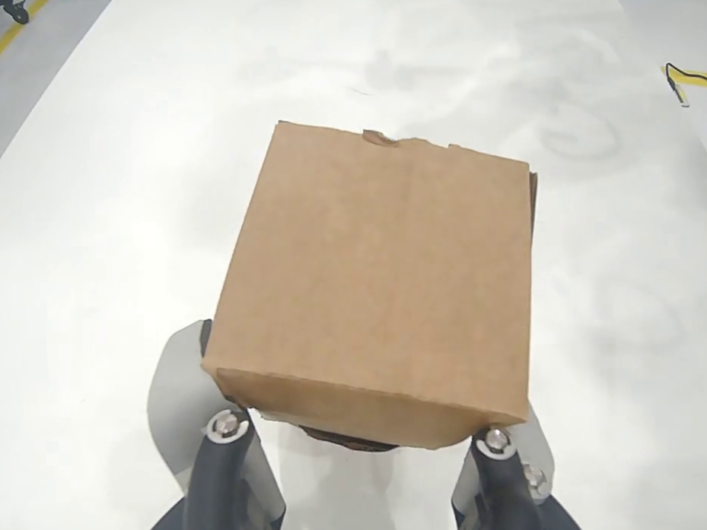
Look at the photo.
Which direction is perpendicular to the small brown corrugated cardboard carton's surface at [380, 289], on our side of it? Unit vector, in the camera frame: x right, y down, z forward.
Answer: [0.01, -0.59, -0.81]
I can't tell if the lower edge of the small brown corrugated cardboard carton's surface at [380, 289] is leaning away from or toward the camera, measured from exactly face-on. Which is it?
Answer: toward
